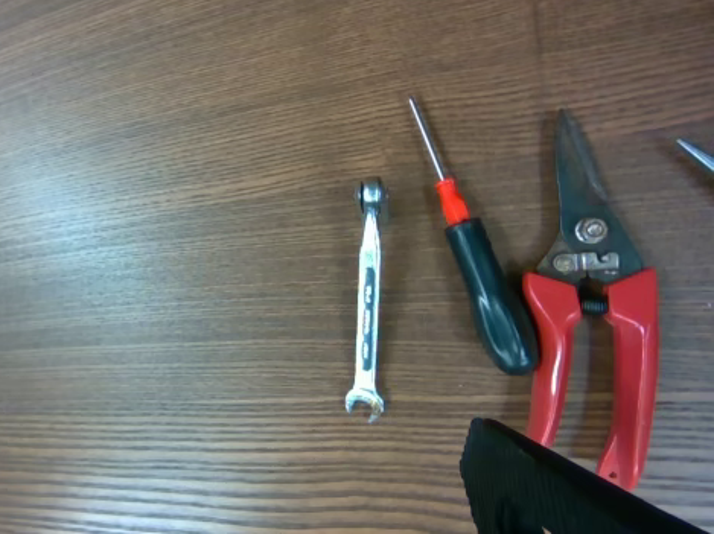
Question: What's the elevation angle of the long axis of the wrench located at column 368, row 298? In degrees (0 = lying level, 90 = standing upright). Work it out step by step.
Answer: Ends: upper column 373, row 178; lower column 363, row 421
Axis, lower to upper (right, down, forward): x=0.03, y=-0.97, z=-0.25
Up: x=-0.08, y=0.01, z=-1.00
Result: 14°

